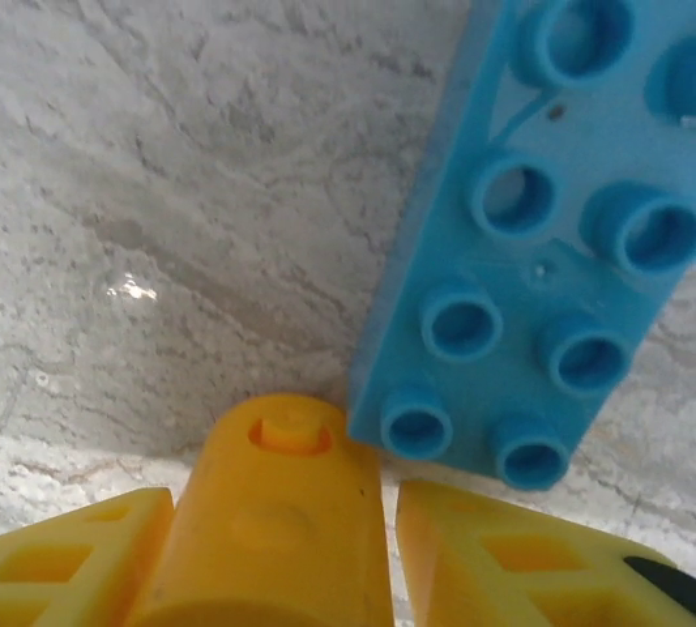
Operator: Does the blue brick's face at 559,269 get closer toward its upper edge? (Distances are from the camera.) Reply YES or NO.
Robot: YES
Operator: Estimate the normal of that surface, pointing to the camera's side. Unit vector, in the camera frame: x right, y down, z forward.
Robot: (-0.02, 0.38, -0.92)
